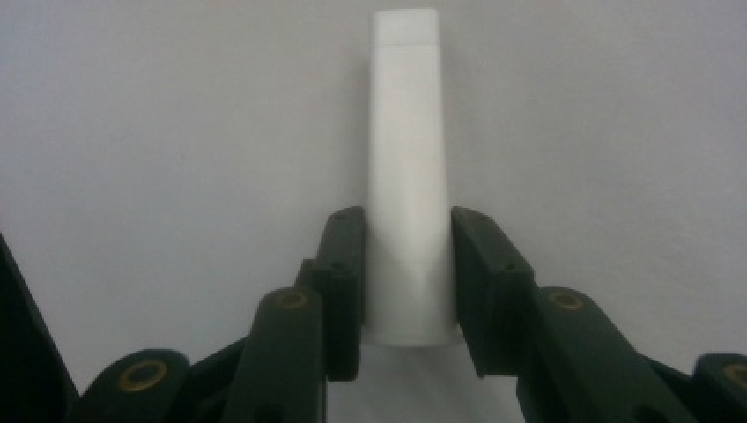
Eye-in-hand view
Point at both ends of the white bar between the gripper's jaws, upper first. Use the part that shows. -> (403, 9) and (410, 346)
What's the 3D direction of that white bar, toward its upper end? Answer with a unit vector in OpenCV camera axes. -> x=0.00, y=-0.97, z=0.24
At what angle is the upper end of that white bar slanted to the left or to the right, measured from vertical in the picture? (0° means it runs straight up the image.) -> left by 1 degree
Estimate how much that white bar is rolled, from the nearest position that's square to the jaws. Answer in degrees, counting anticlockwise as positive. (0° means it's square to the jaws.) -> 0
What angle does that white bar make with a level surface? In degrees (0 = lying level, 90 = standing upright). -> 4 degrees
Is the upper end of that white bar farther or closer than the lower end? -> farther
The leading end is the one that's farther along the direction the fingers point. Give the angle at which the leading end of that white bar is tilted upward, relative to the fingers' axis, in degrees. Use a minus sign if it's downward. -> 58
